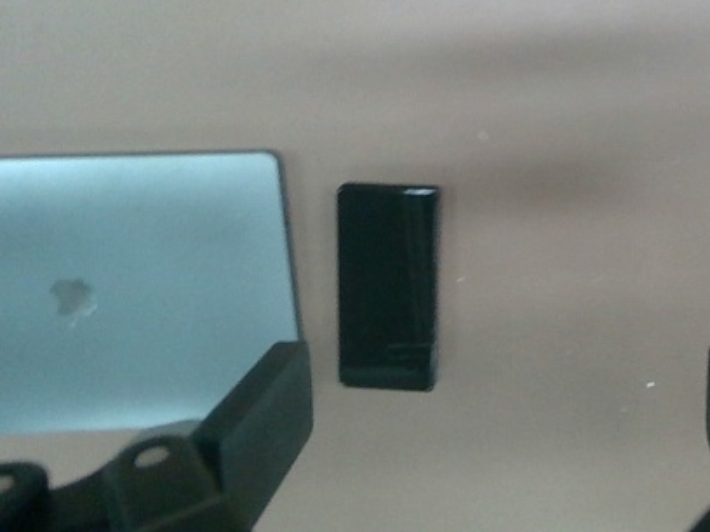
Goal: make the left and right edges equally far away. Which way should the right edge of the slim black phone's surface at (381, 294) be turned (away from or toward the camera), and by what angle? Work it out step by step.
Normal (right, down, forward): [-0.29, 0.40, -0.87]
Result: Turn it away from the camera by 16 degrees.

